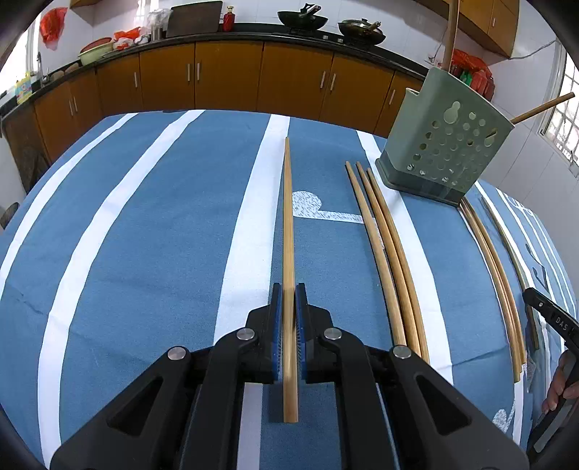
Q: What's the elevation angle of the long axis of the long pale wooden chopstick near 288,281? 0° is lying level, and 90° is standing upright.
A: 1 deg.
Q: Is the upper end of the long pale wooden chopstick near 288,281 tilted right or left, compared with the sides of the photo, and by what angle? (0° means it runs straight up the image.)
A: Left by 1 deg.
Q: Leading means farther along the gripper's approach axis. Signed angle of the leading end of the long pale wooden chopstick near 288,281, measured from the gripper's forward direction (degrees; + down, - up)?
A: -35
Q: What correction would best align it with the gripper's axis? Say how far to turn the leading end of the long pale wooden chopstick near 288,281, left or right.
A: Turn it right by 1 deg.
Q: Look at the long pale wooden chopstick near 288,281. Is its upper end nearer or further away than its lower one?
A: Further away.
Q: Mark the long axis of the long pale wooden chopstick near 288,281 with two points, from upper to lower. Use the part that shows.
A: 286,137 and 291,423
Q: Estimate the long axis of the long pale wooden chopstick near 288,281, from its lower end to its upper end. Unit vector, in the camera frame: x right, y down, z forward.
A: [-0.01, -0.77, 0.64]
